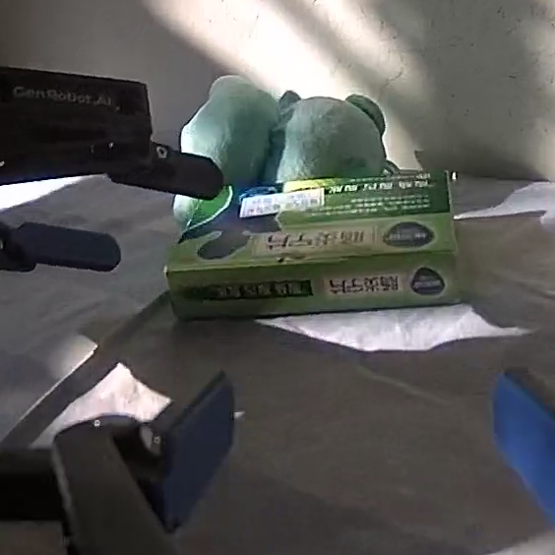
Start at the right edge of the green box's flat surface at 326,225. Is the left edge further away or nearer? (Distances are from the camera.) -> further away
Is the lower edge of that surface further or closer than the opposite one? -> closer
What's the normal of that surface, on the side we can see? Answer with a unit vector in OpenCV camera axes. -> x=-0.18, y=-0.83, z=-0.53
